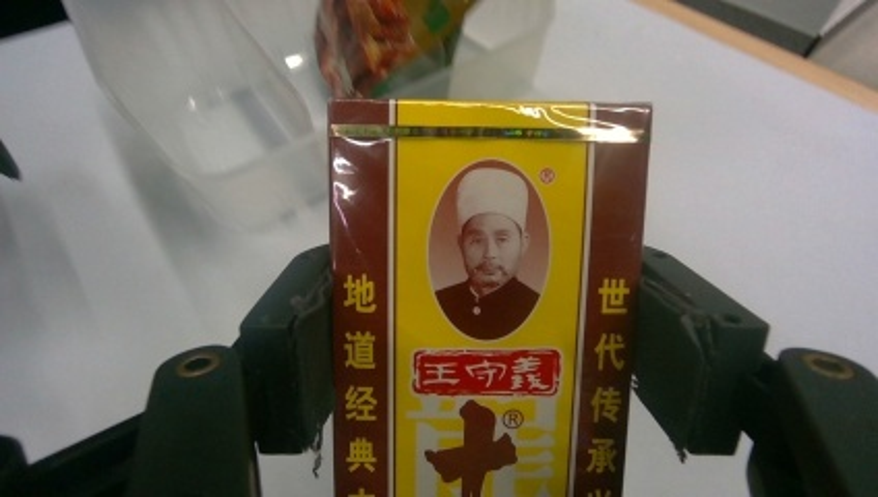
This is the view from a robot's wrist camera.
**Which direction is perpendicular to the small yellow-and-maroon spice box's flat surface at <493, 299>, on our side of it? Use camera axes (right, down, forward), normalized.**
(0.01, 0.10, -0.99)

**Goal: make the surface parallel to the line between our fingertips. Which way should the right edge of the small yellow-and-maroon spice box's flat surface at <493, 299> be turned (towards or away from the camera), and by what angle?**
0°

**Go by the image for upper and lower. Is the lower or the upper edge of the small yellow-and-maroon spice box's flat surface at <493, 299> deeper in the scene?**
Lower

